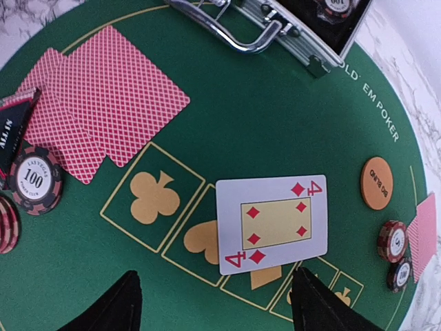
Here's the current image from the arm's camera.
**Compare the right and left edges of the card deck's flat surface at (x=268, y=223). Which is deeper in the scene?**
the right edge

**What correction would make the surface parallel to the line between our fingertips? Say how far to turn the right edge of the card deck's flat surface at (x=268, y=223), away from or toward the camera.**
turn it toward the camera by 14 deg

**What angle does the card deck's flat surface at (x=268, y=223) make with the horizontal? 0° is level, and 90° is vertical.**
0 deg

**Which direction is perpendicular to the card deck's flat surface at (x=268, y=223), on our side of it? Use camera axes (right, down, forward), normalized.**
x=0.26, y=-0.10, z=-0.96

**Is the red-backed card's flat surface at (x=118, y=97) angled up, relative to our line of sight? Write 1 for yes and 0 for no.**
1

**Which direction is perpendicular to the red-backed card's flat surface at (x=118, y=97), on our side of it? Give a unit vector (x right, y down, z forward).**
x=0.26, y=-0.10, z=-0.96

